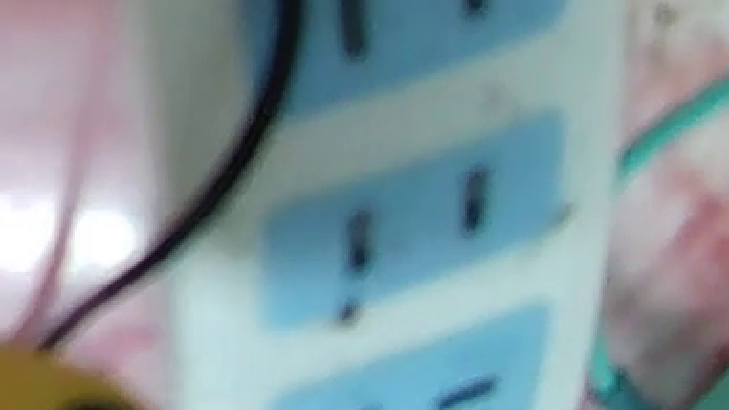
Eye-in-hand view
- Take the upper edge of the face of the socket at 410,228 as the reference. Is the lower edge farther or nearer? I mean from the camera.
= farther
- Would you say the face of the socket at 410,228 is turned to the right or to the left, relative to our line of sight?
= right
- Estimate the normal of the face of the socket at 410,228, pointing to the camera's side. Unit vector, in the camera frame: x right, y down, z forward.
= [0.26, 0.52, -0.82]
